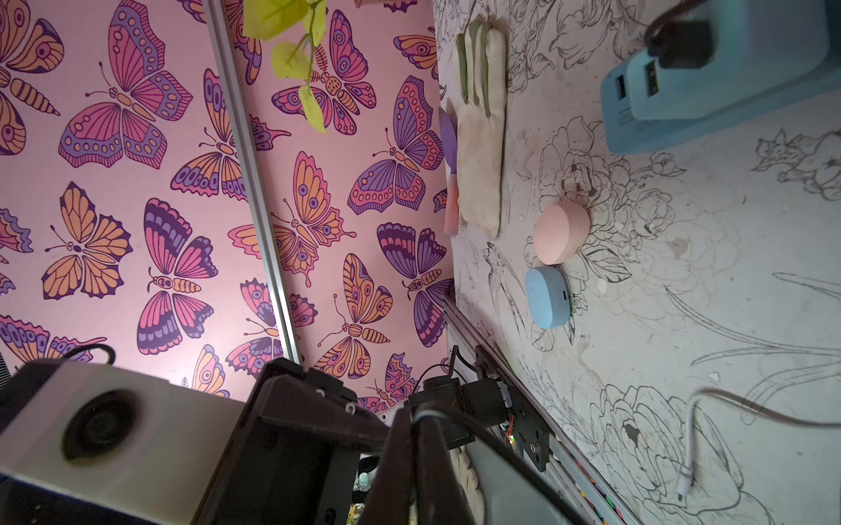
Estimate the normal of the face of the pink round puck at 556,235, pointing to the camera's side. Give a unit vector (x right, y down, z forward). (-0.96, 0.15, -0.22)
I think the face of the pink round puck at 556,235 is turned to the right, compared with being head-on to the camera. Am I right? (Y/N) N
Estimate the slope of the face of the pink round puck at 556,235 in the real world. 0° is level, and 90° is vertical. 1°.
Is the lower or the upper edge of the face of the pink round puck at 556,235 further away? Lower.
